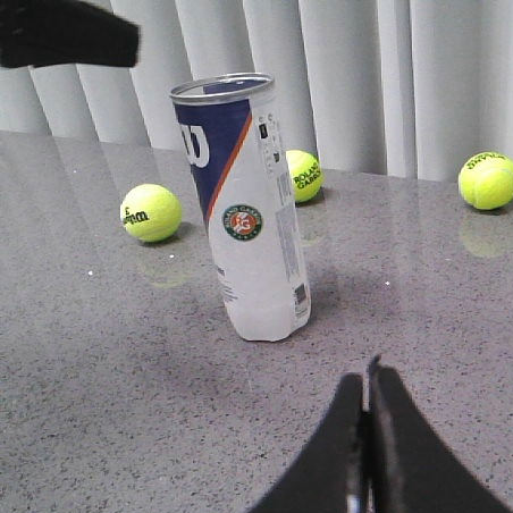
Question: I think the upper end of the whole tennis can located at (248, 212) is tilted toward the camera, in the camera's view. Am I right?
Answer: Yes

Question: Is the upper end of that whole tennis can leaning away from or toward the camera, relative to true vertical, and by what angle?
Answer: Toward by 4°

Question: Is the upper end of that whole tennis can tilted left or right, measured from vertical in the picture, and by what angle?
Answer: Left by 12°

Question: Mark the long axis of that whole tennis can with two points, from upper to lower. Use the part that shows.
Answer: (219, 75) and (275, 340)

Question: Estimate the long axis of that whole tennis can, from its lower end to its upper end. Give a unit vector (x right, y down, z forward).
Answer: [-0.17, -0.84, -0.52]

